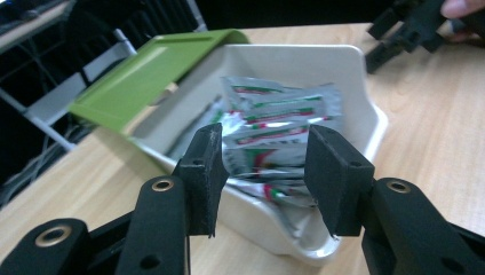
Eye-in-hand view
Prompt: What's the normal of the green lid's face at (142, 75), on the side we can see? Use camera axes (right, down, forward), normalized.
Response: (-0.36, -0.65, -0.67)

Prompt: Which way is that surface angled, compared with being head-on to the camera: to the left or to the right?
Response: left

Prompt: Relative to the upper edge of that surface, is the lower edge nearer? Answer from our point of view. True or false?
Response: true

